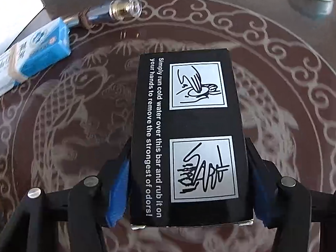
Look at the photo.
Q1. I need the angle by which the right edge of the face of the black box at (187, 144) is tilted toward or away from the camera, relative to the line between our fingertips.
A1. toward the camera by 3 degrees

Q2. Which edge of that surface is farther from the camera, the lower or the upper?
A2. the upper edge

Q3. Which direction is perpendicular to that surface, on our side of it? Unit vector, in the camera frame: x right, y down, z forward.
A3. x=-0.14, y=-0.34, z=-0.93

